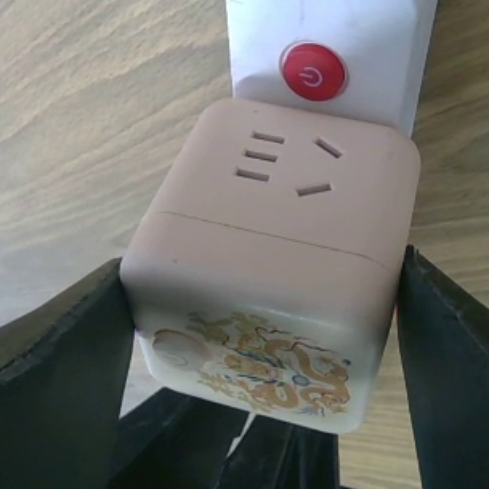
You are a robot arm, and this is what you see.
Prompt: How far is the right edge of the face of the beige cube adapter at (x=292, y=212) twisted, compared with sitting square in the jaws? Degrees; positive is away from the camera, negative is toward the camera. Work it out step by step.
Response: Normal (right, down, forward): x=-0.07, y=-0.59, z=-0.81
Line between the fingertips: x=1.00, y=-0.01, z=-0.08
Result: 0

